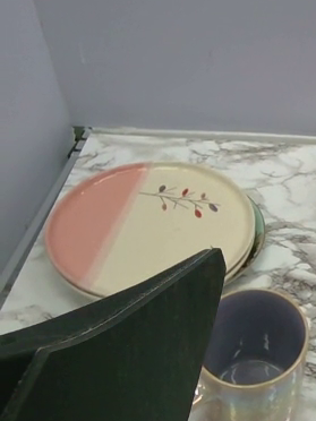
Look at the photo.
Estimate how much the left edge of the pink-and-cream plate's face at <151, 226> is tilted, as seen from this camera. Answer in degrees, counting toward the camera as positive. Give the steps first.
Normal (right, down, forward): (-0.12, -0.70, -0.71)
Result: -10

